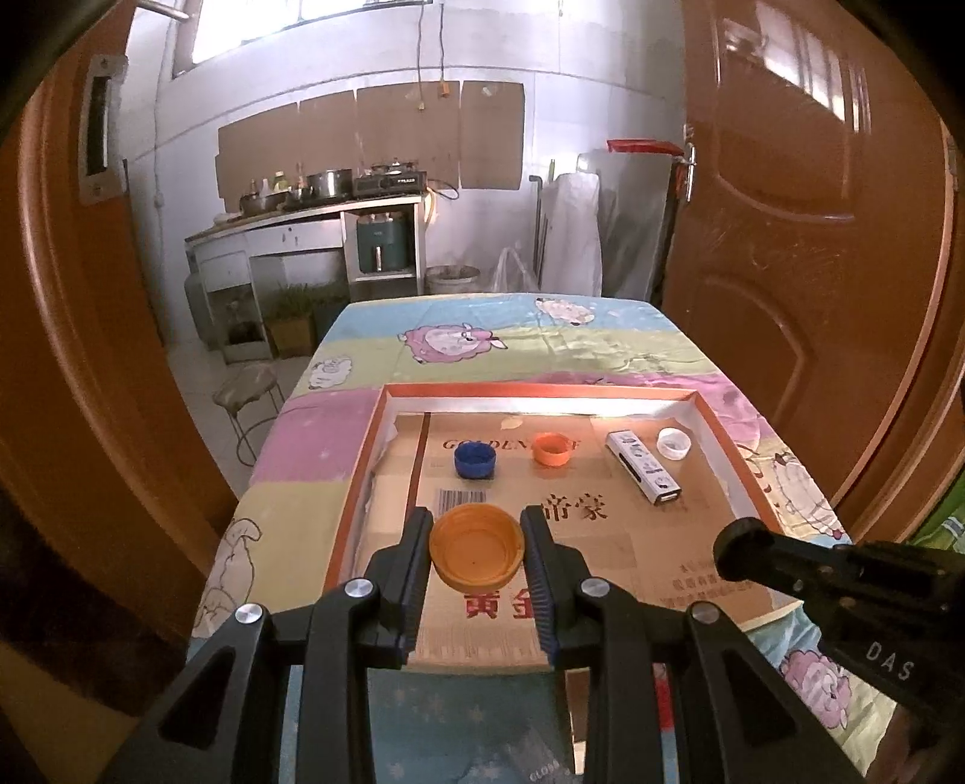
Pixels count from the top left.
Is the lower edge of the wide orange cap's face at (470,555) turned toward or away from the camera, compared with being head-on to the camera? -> Toward the camera.
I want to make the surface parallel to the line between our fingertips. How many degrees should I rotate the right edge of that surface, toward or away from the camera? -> Turn it 9 degrees toward the camera.
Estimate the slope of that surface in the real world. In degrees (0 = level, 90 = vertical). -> 15 degrees.
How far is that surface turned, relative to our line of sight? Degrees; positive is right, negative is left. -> 9
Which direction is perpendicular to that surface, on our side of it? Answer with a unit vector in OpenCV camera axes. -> (0.17, -0.67, -0.72)
